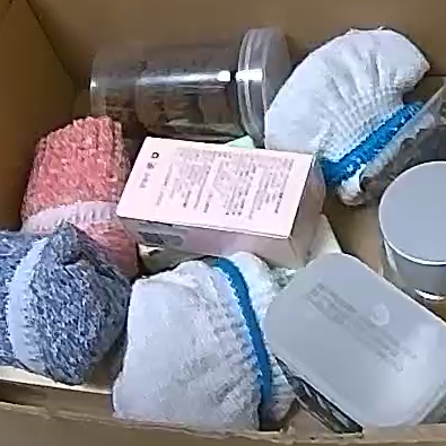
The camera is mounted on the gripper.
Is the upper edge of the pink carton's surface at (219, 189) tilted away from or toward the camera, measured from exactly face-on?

Away.

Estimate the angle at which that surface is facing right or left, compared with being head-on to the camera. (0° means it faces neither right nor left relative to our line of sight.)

Left by 19°.

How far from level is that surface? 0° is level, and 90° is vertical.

3°.

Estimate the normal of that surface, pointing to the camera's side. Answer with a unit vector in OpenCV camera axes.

x=-0.28, y=-0.48, z=-0.83

